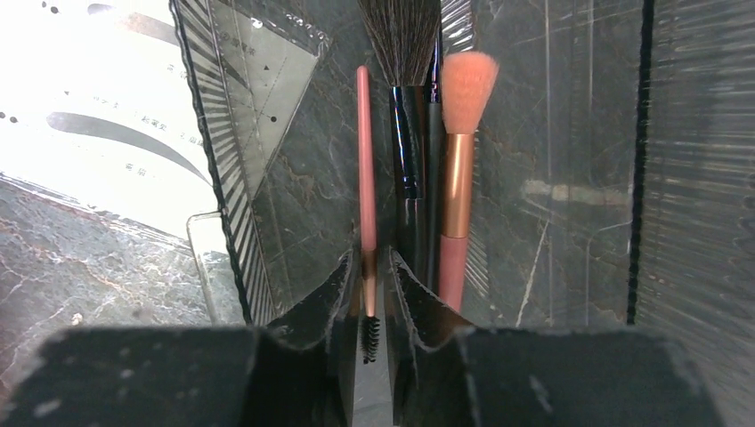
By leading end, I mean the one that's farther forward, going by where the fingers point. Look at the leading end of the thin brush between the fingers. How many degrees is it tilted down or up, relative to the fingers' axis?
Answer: 52° up
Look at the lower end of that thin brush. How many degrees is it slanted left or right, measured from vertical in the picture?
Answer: 2° right
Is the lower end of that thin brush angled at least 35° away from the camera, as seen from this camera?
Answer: no
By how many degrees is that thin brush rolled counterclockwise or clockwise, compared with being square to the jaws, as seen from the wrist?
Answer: 2° counterclockwise
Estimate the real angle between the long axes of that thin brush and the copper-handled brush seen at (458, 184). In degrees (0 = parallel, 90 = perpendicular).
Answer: 4°
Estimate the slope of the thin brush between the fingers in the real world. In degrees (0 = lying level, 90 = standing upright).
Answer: 2°
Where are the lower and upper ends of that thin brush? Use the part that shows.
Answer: (372, 363) and (362, 66)
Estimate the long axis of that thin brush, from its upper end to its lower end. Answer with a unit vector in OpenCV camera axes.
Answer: (0.03, 0.98, 0.22)
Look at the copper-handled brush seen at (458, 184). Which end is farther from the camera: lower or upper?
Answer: lower
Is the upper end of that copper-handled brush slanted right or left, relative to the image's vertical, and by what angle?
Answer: 4° right
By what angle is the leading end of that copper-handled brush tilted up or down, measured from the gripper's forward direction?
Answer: 56° up
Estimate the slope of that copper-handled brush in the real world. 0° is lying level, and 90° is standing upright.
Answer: 2°
